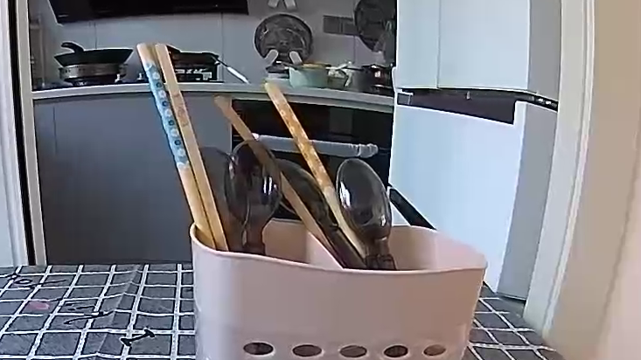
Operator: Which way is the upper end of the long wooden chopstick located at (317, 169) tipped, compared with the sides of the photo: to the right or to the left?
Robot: left
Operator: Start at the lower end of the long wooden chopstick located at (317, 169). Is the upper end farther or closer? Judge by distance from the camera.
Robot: farther
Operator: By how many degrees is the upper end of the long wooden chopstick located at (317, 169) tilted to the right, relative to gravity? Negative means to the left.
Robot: -31
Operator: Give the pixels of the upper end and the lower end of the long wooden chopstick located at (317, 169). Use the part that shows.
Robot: (268, 81) and (361, 261)
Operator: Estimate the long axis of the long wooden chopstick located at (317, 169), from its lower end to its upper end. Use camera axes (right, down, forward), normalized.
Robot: (-0.42, -0.88, 0.20)
